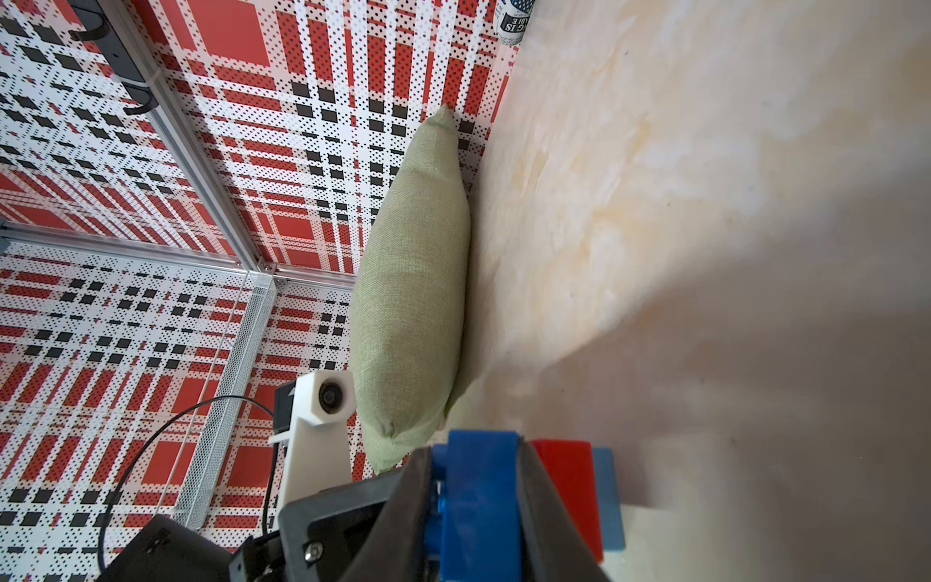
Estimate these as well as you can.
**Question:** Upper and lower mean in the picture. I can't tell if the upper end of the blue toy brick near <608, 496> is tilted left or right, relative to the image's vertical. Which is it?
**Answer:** Left.

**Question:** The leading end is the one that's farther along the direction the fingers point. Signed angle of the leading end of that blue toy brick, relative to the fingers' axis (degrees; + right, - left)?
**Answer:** 1

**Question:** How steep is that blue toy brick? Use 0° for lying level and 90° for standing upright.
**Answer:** 0 degrees.

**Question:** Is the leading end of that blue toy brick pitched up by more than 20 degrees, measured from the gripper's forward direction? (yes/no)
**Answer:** Yes.

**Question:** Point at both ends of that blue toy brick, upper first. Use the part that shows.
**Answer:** <600, 447> and <616, 552>

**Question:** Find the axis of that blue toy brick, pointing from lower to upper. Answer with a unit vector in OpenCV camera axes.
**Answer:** [0.03, -0.88, 0.48]

